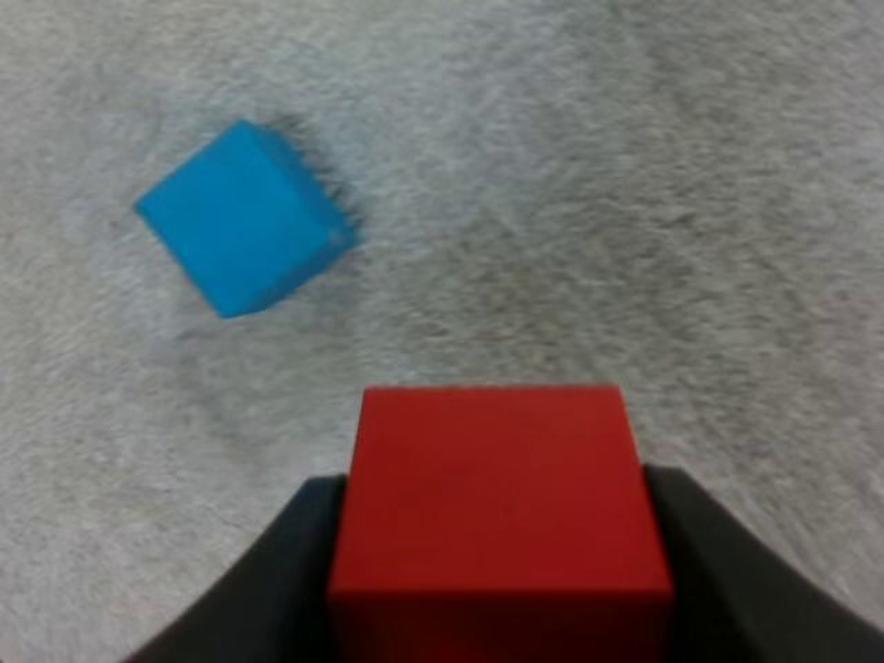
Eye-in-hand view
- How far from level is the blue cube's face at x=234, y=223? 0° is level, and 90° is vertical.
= 2 deg
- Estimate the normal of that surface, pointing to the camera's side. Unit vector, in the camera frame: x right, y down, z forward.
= (-0.04, 0.11, -0.99)
